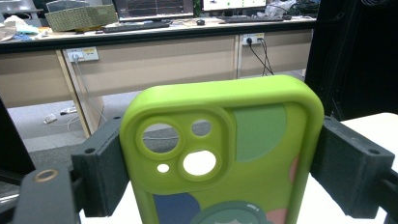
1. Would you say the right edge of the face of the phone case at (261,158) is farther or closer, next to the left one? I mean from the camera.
Farther
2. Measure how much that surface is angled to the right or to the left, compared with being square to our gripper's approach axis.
5 deg right
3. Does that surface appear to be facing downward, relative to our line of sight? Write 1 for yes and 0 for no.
1
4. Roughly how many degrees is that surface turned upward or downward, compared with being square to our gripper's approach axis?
4 deg down
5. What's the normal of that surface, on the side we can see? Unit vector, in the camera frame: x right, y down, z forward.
(0.08, 0.39, -0.92)
